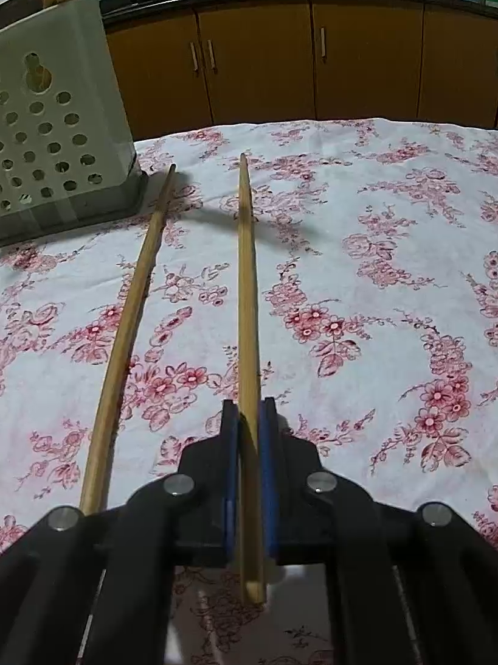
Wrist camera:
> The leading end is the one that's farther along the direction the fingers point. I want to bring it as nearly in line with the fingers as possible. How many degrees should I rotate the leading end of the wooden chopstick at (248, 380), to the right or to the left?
turn it 1° to the right
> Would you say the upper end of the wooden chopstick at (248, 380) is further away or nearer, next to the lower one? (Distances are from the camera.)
further away
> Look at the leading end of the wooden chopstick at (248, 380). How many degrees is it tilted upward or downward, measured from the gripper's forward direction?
35° upward
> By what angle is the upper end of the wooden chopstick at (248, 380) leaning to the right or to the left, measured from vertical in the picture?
1° to the left
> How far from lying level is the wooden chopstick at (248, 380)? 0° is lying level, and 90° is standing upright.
1°
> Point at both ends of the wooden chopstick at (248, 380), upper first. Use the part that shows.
(244, 154) and (252, 604)
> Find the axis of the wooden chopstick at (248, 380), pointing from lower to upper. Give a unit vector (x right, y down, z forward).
[-0.02, -0.78, 0.62]
